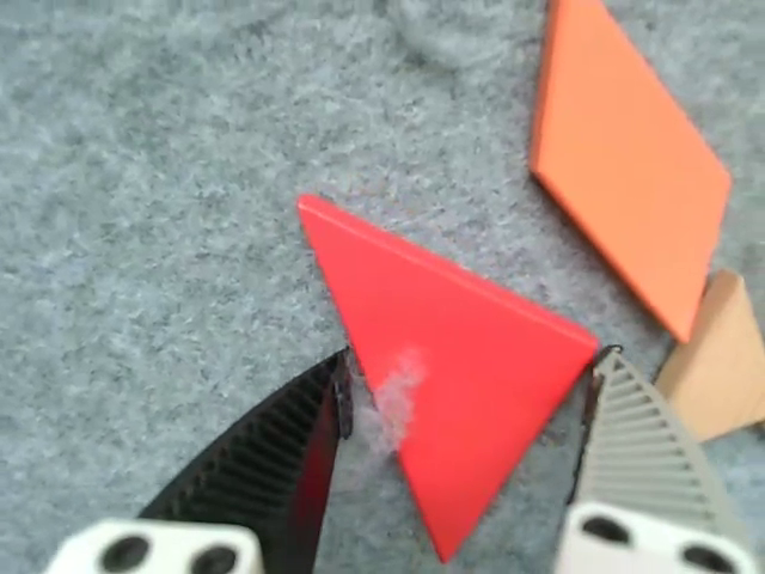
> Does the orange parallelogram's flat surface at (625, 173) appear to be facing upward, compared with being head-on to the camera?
No.
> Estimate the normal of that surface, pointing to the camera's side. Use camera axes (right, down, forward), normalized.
[-0.03, 0.32, -0.95]
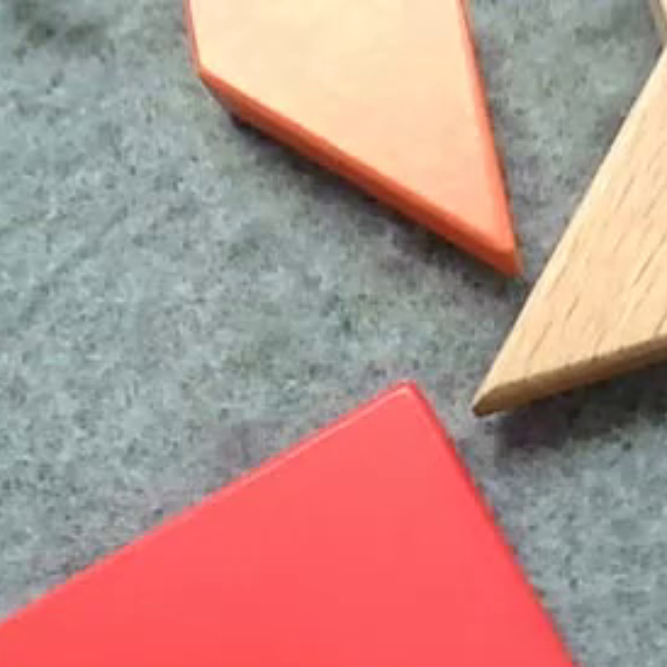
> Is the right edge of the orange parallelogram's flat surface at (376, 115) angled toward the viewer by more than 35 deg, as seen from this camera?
No.
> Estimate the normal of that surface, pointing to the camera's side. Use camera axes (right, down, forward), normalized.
[-0.30, -0.26, -0.92]
